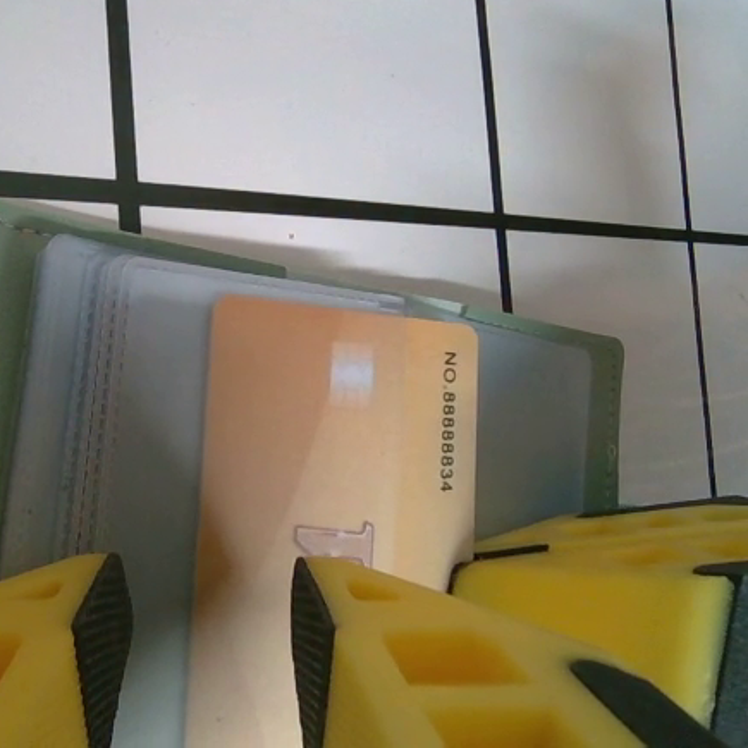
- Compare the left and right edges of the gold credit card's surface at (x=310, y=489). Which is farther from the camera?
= The right edge.
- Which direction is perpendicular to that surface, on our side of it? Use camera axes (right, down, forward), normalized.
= (0.63, 0.02, -0.78)
